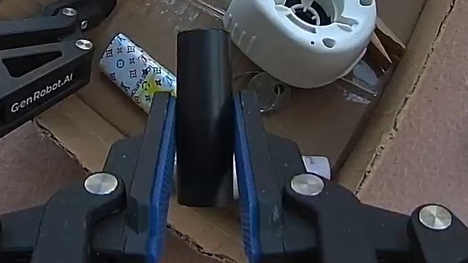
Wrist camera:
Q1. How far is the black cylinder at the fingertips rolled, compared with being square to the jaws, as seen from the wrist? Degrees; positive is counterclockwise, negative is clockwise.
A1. 0

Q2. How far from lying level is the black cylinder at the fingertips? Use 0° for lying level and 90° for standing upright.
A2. 11 degrees

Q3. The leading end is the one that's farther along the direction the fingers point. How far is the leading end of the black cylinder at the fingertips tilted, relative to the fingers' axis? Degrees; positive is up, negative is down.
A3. 57

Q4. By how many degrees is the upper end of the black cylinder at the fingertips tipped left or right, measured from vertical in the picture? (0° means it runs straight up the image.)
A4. 0 degrees

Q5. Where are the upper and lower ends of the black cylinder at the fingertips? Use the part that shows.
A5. 206,28 and 205,207

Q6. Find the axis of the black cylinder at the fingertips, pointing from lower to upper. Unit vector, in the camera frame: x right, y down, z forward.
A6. [0.00, -1.00, -0.01]

